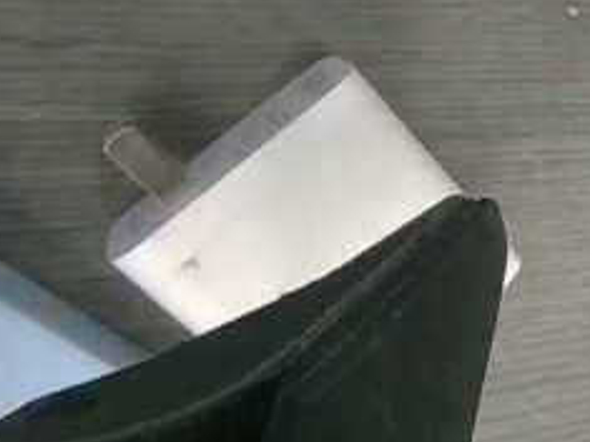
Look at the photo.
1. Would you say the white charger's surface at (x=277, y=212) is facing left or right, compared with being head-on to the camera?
right
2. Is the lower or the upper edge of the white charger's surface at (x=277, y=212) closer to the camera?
the upper edge
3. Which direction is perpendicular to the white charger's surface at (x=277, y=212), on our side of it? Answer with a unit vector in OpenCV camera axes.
[0.15, 0.22, -0.96]
